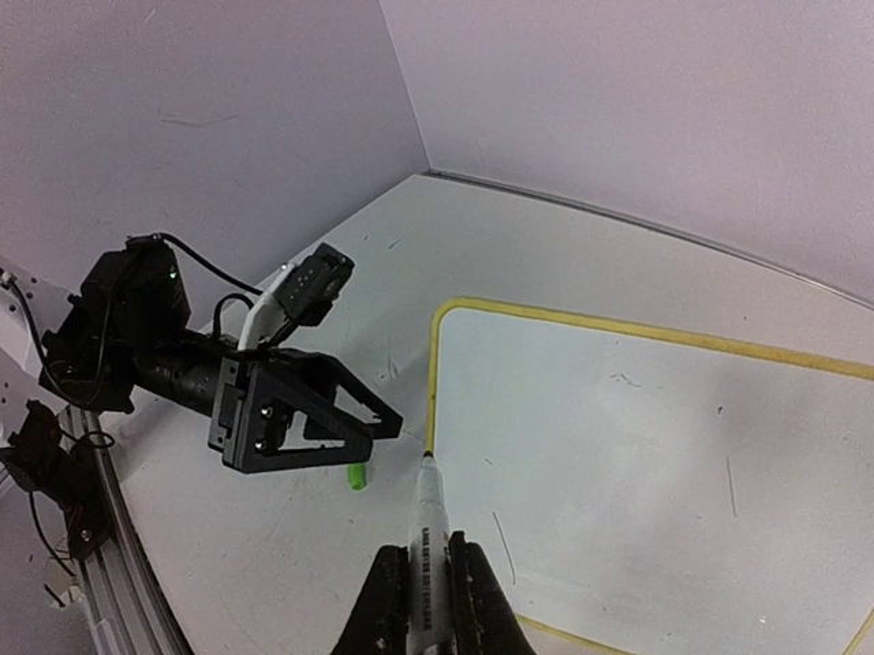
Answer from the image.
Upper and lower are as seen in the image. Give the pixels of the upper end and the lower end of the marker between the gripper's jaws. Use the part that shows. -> x=432, y=452 and x=429, y=654
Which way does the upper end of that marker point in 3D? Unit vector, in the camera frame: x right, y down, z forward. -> x=0.00, y=-0.21, z=0.98
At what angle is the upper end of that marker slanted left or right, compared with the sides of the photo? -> right by 1 degree
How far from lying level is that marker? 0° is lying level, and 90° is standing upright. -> 30 degrees
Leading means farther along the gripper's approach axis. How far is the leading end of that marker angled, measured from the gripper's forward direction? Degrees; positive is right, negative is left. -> 1
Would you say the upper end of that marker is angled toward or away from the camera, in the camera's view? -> away
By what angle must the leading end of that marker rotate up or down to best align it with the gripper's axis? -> turn it up by 14 degrees
